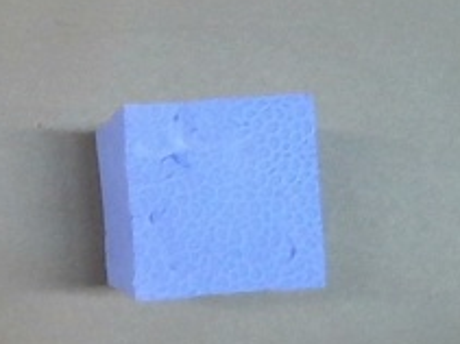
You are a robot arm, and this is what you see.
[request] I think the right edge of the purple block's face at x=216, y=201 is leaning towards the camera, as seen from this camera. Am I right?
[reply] Nope.
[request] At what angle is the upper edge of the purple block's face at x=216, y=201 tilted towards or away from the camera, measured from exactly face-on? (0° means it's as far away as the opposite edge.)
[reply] 2° away.
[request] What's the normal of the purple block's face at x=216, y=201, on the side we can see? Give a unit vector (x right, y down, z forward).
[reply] [0.29, -0.07, -0.96]
